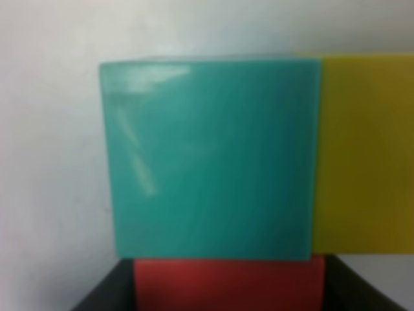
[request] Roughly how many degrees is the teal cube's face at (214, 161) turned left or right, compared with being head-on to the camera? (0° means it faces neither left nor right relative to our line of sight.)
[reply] 1° left
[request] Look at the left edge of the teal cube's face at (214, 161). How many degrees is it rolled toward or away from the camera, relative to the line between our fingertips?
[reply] 2° away
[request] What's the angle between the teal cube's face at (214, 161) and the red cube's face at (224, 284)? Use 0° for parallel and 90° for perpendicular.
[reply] 4°
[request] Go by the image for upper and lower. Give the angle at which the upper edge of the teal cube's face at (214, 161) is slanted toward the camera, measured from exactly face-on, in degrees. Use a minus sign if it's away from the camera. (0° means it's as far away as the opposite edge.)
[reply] 17
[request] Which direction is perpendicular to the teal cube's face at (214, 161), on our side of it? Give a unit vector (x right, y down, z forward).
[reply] (-0.03, 0.28, -0.96)
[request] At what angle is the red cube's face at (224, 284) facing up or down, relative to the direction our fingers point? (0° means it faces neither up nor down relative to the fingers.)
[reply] 9° up
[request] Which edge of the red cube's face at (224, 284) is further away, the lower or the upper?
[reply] lower
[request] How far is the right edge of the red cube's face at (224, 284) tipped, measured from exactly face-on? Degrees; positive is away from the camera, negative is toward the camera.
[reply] -1
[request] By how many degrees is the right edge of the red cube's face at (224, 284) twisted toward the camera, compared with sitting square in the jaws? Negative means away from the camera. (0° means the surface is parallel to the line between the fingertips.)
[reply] 3
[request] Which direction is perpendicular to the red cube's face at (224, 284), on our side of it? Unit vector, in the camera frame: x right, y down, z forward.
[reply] (-0.05, 0.22, -0.97)
